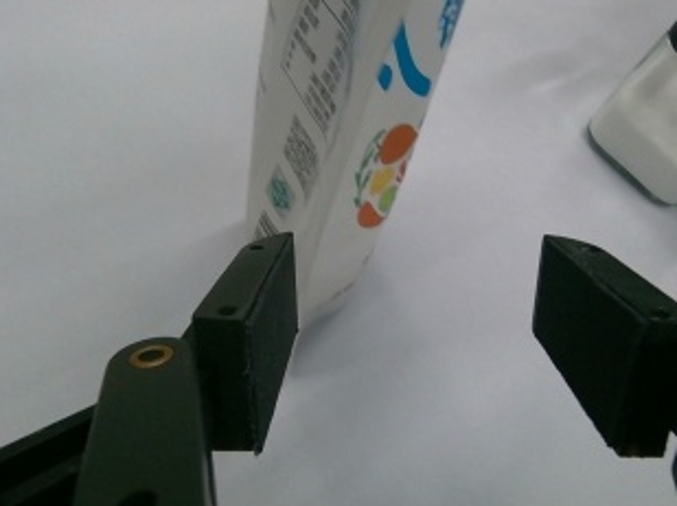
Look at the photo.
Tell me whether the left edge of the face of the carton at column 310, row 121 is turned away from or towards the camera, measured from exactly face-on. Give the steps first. Normal (right, down, forward): (-0.84, 0.19, -0.51)
Result: away from the camera
